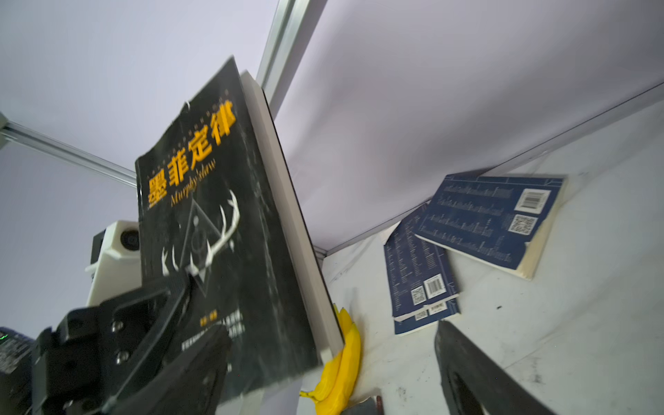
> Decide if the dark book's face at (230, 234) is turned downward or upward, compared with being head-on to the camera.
Up
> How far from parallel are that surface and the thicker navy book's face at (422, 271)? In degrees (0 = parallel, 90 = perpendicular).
34 deg
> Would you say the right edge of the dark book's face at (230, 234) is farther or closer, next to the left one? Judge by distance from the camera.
Closer
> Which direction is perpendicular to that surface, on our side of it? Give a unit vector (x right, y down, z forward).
(-0.50, -0.16, -0.85)
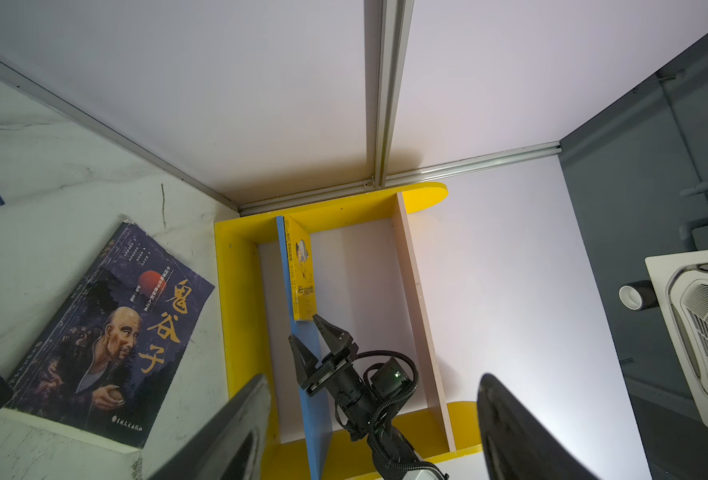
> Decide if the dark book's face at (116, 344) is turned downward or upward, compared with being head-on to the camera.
Up
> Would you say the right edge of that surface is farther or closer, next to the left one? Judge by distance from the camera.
Farther
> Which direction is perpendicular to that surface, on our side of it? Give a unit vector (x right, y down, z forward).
(0.97, -0.24, -0.06)
